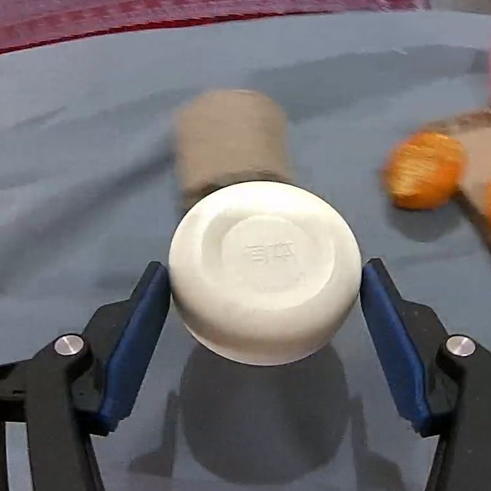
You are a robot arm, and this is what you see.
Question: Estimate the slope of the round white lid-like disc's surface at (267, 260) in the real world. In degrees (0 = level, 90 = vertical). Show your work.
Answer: Normal (right, down, forward): (0.05, -0.42, -0.90)
Up: (-0.04, -0.54, -0.84)
Result: 9 degrees.

